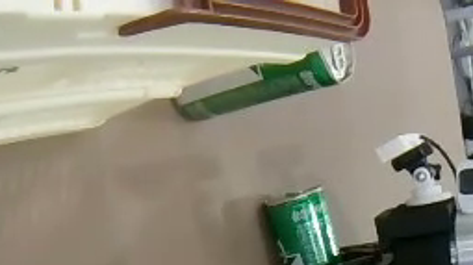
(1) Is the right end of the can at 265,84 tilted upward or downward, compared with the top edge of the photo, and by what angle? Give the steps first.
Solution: Ends: right 355,62; left 176,109
Result: 15 degrees upward.
